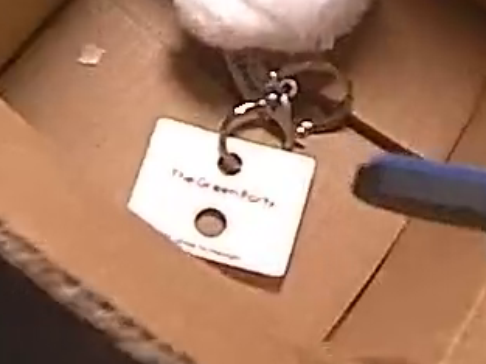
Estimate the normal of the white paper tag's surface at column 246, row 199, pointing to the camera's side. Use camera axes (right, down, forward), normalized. (0.12, -0.16, -0.98)
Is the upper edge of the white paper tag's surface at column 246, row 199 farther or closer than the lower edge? Farther.
